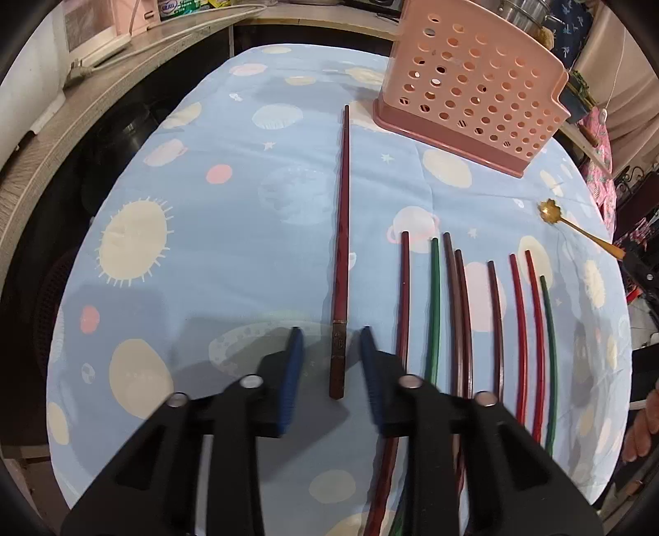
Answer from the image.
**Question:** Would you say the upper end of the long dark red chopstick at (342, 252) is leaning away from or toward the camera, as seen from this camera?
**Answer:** Away

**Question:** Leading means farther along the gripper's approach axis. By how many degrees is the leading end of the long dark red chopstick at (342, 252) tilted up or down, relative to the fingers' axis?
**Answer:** 51° up

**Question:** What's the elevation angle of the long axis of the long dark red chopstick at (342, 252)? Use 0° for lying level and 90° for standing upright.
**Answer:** 0°

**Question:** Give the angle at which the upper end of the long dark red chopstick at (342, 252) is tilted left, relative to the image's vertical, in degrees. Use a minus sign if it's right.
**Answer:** -2

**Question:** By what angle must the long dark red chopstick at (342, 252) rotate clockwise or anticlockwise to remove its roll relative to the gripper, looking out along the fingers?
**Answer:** Turn it 4° anticlockwise

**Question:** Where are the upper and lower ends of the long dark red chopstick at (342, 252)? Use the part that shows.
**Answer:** (345, 105) and (336, 399)

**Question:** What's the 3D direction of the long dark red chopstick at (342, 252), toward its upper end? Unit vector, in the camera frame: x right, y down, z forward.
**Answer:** (0.05, -0.92, 0.40)

